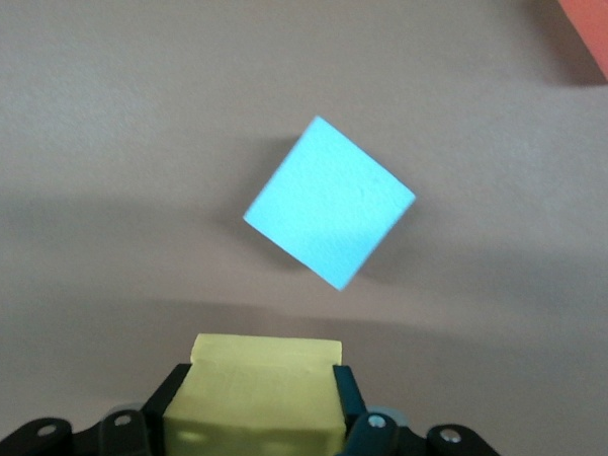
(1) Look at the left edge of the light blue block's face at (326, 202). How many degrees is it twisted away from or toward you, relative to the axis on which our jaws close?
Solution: 1 deg away.
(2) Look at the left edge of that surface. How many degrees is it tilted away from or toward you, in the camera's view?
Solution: 4 deg toward.
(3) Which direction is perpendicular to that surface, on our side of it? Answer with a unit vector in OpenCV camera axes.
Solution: x=0.02, y=0.03, z=-1.00
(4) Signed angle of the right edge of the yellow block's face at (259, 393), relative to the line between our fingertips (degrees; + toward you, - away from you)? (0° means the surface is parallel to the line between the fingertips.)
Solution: -3
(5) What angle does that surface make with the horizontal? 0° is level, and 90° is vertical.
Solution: 80 deg.
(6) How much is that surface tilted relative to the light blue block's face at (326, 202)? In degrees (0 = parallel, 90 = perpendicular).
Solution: 77 deg.
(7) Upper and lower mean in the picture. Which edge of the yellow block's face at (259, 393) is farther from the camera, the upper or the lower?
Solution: Upper.
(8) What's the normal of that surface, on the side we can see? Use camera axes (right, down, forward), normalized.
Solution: x=0.05, y=-0.96, z=-0.26
